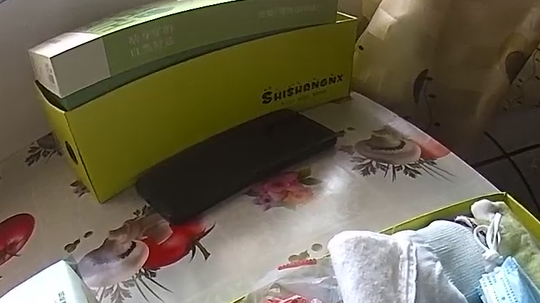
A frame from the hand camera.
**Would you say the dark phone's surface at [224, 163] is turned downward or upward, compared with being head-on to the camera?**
Up.

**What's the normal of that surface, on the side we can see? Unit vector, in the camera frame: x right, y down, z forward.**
[-0.06, -0.82, -0.57]

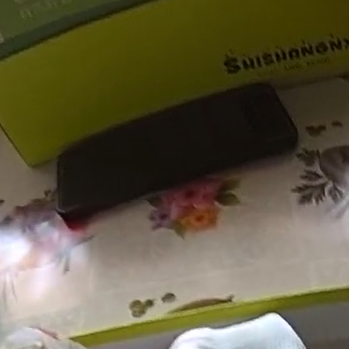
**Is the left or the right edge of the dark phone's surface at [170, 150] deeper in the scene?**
Left.

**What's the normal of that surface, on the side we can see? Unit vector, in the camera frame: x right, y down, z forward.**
[-0.32, -0.71, -0.62]

